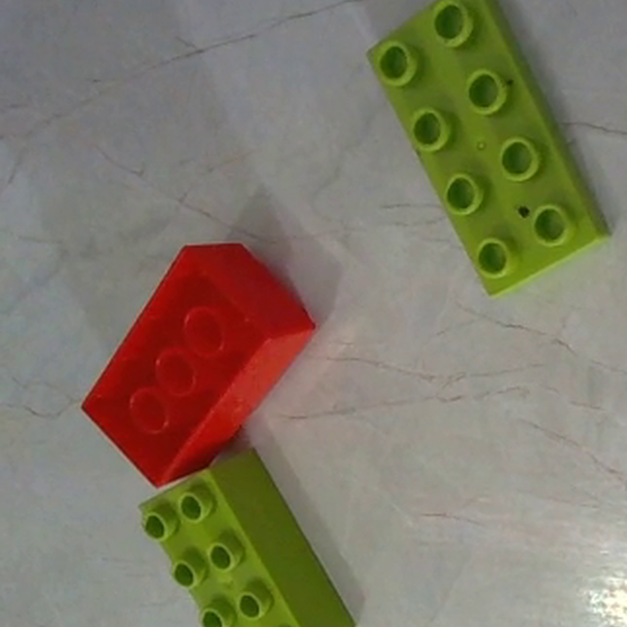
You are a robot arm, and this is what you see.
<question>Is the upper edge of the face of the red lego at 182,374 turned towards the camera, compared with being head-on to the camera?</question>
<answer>Yes</answer>
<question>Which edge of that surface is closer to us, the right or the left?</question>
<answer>The right edge</answer>
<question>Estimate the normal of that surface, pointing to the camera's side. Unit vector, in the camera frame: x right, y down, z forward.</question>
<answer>x=-0.63, y=0.10, z=-0.77</answer>
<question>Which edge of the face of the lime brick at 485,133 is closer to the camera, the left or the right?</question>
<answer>The right edge</answer>
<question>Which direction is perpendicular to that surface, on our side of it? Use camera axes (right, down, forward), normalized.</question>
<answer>x=-0.57, y=0.15, z=-0.81</answer>
